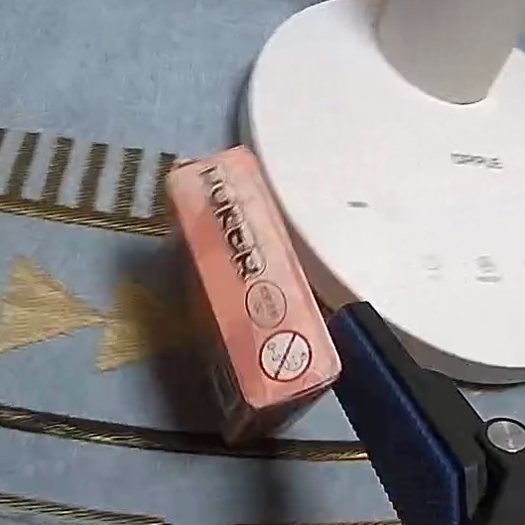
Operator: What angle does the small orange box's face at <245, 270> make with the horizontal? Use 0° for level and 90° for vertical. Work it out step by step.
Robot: Normal (right, down, forward): [0.00, -0.43, -0.90]
Up: [0.27, -0.49, -0.83]
Result: 17 degrees
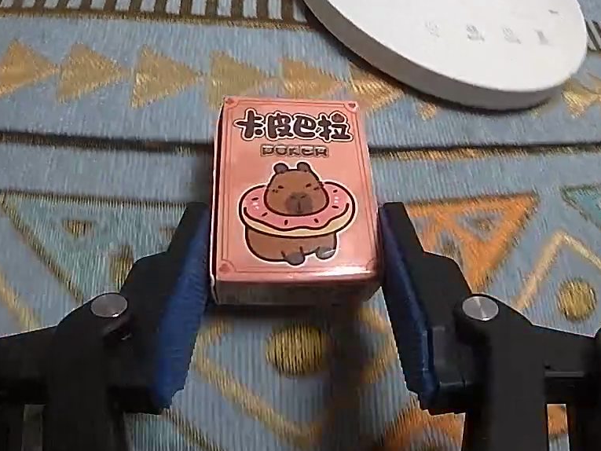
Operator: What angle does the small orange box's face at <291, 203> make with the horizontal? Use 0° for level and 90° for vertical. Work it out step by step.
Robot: Normal (right, down, forward): [0.13, -0.42, -0.90]
Up: [0.19, -0.38, -0.90]
Result: 4 degrees
